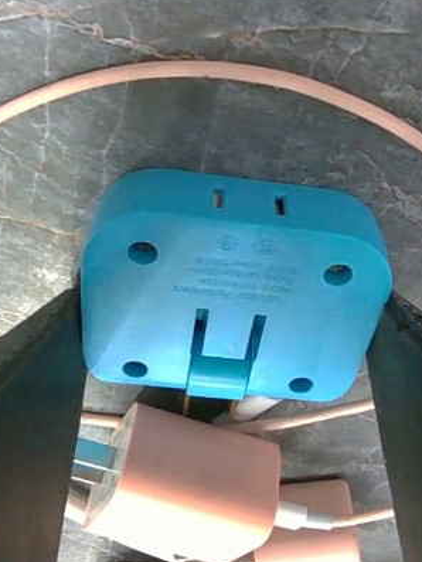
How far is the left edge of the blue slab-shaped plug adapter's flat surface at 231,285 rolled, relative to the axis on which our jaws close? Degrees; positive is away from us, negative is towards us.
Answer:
0
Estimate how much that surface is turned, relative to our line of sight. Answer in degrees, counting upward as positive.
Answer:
-41
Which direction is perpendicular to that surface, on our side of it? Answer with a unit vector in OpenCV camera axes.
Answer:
(-0.03, 0.65, -0.76)
